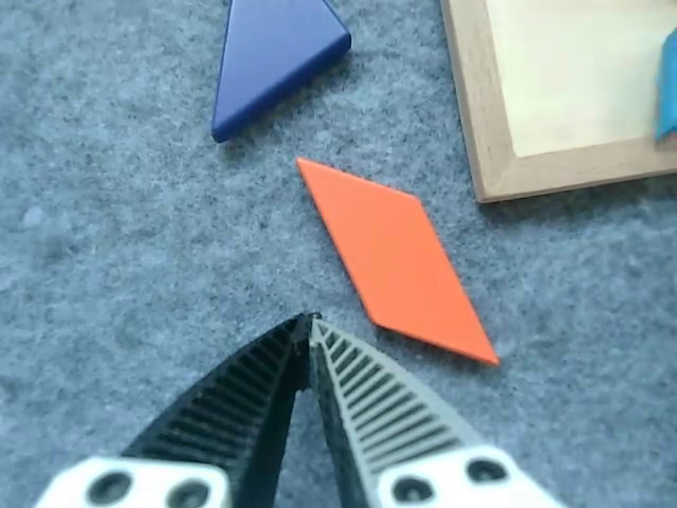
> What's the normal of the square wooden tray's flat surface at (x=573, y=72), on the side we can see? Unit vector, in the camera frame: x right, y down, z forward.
[-0.03, -0.05, -1.00]
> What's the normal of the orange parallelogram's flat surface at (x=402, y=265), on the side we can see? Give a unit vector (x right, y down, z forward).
[-0.03, -0.05, -1.00]
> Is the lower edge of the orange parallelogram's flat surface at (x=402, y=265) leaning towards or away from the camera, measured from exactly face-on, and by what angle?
2° towards the camera.
